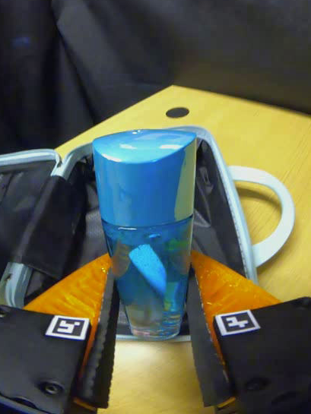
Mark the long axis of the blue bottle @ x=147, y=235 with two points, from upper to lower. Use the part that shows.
x=142, y=130 and x=153, y=339
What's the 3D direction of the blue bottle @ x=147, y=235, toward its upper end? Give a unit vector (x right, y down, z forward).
x=-0.02, y=-0.87, z=-0.49
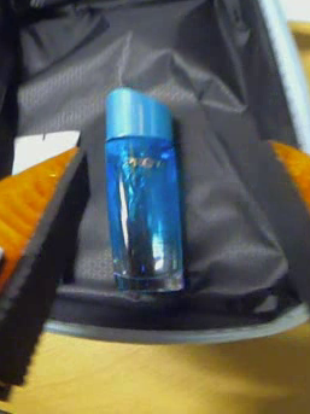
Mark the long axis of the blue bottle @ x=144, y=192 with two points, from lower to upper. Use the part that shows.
x=155, y=295 and x=136, y=87
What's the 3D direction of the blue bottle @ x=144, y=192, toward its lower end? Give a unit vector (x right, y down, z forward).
x=0.08, y=0.98, z=-0.17
